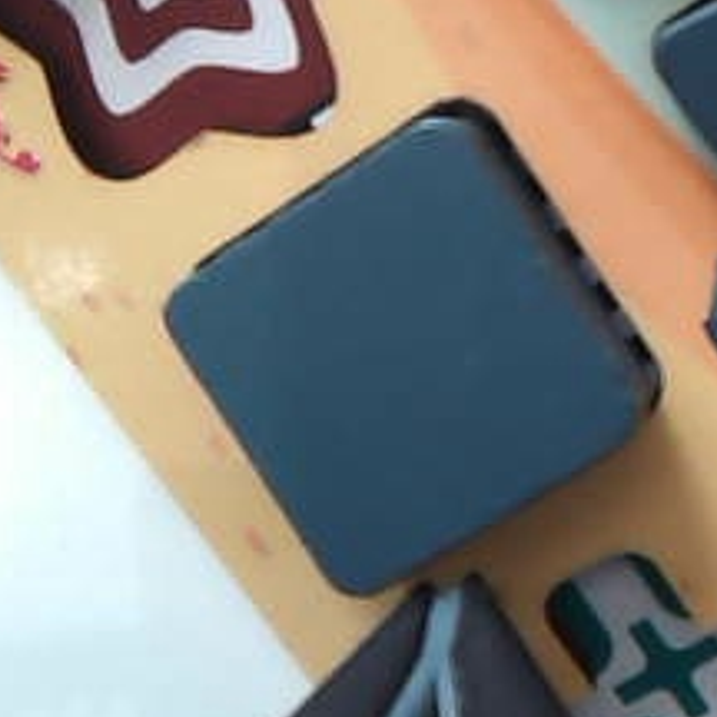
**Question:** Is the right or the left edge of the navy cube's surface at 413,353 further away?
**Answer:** left

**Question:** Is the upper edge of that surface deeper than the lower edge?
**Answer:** nope

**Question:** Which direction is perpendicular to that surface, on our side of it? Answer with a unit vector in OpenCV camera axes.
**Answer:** x=-0.19, y=0.21, z=-0.96

